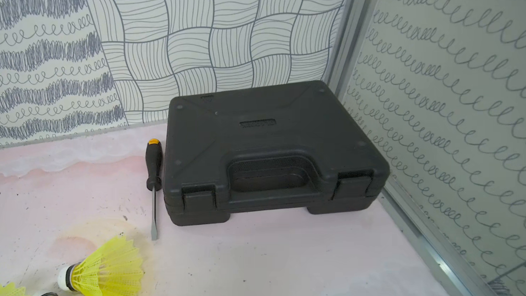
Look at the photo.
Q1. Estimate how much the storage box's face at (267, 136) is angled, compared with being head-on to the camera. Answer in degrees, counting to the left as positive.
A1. -9

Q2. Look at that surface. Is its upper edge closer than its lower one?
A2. No.

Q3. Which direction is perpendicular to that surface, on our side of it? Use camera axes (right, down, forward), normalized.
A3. (0.09, -0.77, -0.63)

